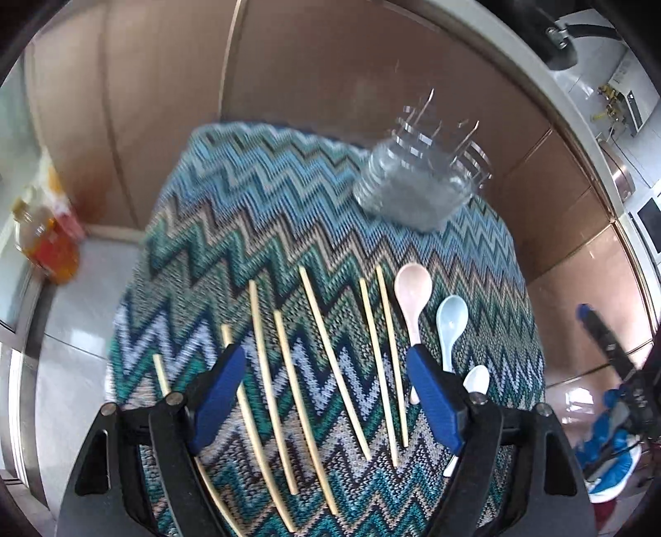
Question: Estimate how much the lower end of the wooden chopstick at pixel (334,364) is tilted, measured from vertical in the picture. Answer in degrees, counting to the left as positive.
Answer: -20

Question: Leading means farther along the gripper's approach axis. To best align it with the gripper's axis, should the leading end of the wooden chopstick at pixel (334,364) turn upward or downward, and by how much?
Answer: Turn it 52 degrees down.

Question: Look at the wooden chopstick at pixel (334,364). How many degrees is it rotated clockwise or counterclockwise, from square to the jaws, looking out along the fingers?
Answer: 23 degrees CCW.

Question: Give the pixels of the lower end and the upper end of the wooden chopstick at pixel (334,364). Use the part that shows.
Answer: (369,460) and (300,265)

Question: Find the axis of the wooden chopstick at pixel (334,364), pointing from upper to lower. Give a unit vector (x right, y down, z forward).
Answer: x=0.33, y=0.86, z=-0.39

